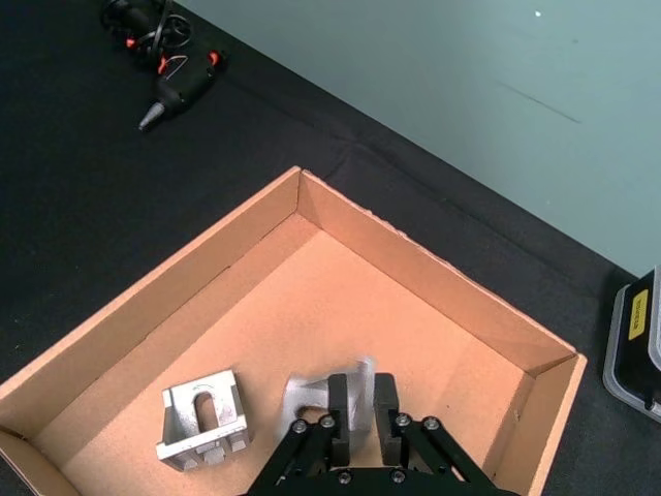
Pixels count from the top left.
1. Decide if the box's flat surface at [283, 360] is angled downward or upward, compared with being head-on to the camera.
up
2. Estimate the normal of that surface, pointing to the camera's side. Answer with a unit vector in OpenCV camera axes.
x=0.16, y=-0.58, z=-0.80
